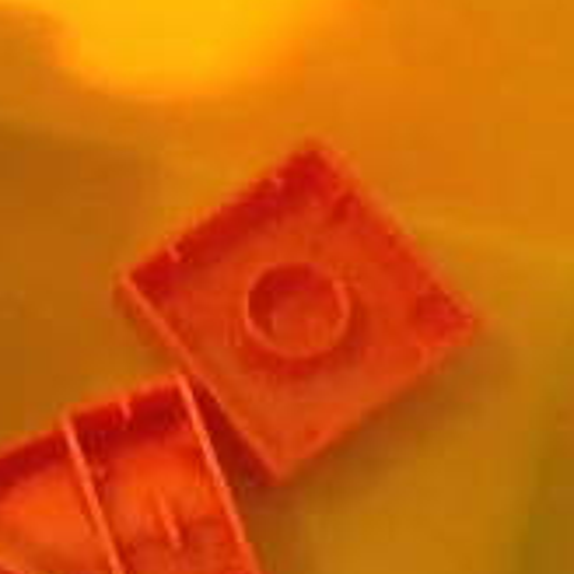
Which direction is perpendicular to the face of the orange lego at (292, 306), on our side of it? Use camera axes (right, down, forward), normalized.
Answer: (0.15, -0.28, -0.95)
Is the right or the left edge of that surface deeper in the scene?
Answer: right
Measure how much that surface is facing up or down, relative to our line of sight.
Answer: 16 degrees up
